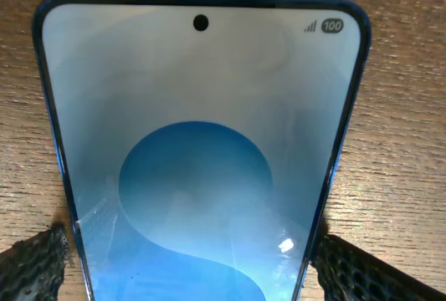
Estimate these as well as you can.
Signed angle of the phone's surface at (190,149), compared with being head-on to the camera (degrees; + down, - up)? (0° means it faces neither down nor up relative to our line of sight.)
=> 23
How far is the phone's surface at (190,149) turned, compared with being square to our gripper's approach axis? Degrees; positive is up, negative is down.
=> 3
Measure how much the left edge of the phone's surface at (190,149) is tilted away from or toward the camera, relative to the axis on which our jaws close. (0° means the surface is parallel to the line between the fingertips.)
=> Toward by 1 deg
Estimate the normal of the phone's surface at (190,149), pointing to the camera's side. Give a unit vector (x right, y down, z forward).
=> (0.11, 0.39, -0.91)
